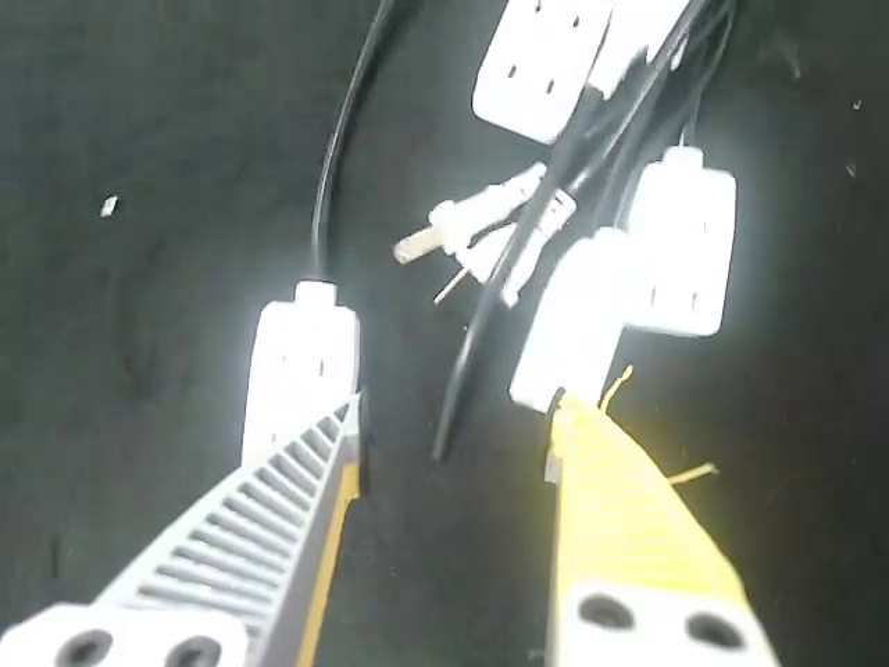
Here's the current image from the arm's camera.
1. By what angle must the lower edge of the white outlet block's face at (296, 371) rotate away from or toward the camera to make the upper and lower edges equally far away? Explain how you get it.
Normal (right, down, forward): x=-0.01, y=-0.07, z=-1.00
Result: Turn it 1° away from the camera.
